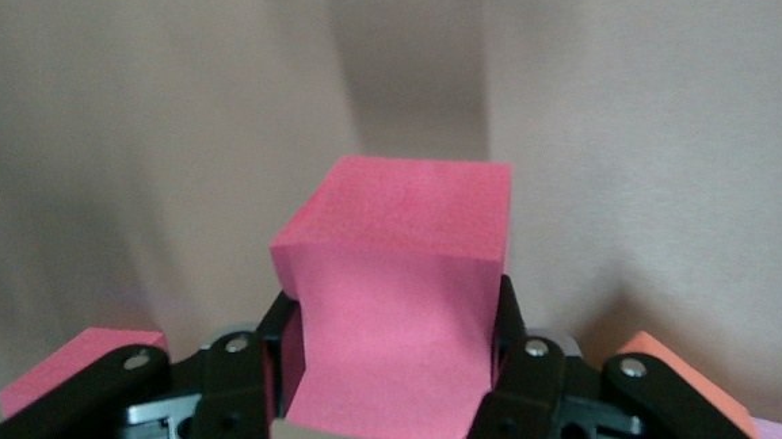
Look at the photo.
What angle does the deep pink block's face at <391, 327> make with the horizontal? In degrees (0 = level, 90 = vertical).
7 degrees

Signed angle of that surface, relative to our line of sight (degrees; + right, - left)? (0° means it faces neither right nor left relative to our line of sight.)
-16

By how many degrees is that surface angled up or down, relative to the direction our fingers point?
14 degrees down

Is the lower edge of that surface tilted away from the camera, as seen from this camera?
yep

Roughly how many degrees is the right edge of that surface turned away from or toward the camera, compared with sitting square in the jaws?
8 degrees toward

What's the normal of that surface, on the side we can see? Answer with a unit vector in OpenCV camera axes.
[-0.21, 0.49, -0.85]

